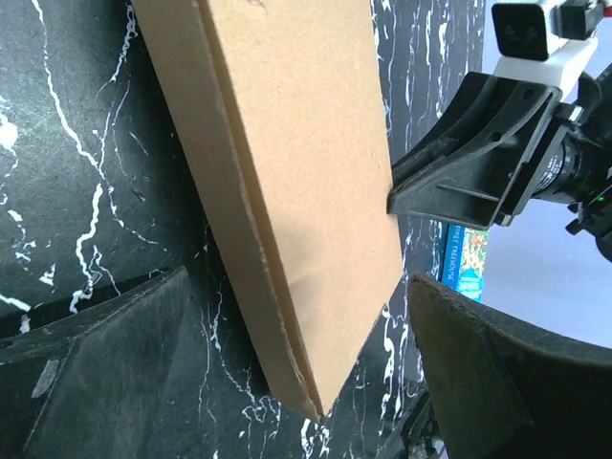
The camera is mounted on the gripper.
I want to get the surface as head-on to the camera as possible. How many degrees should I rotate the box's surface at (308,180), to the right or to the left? Turn it 58 degrees left.
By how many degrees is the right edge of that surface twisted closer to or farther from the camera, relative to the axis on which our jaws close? 57 degrees farther.
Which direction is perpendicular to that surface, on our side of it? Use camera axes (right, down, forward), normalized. (0.84, 0.06, -0.53)
